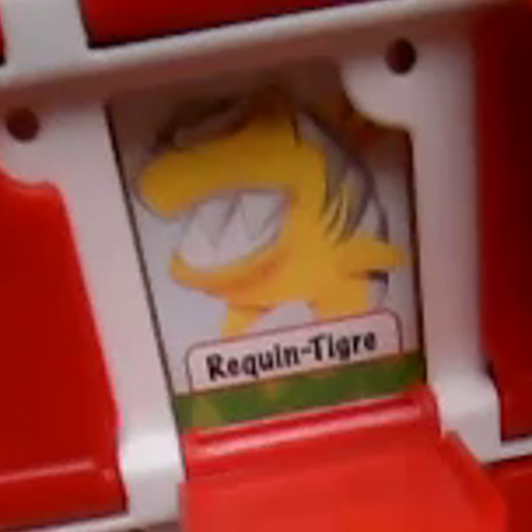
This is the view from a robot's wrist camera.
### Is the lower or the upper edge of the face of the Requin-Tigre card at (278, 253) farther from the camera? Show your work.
Normal (right, down, forward): [0.09, 0.34, -0.94]
Result: The lower edge

